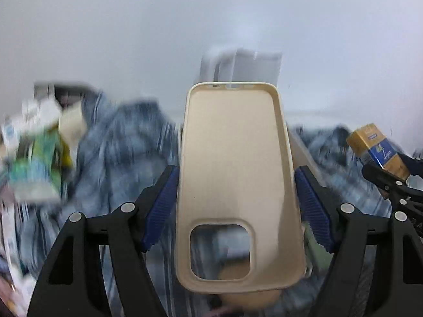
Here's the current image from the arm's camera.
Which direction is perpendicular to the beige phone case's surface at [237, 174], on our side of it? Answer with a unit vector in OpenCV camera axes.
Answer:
(-0.11, -0.39, -0.91)
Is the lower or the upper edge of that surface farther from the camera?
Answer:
the upper edge
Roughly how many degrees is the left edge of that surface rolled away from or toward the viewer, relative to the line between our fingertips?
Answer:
0°
